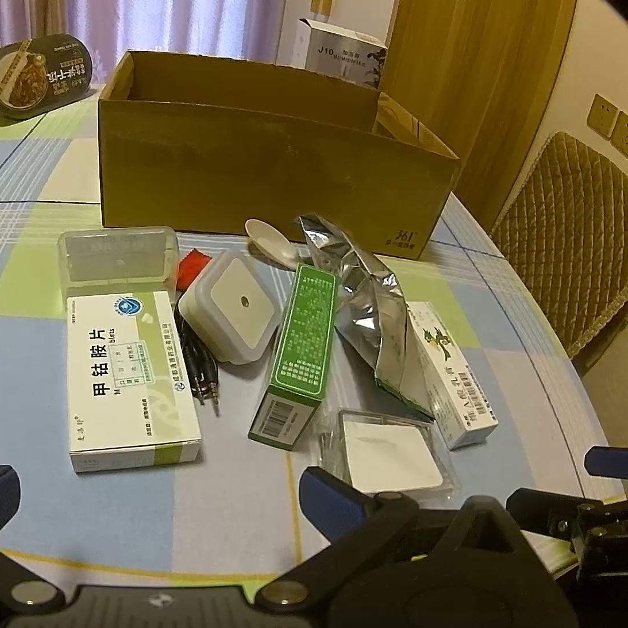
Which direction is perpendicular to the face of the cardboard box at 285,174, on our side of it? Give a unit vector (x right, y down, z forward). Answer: [0.20, 0.73, -0.65]
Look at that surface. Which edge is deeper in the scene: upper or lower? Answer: Lower.
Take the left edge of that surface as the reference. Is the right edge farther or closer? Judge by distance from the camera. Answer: Farther.
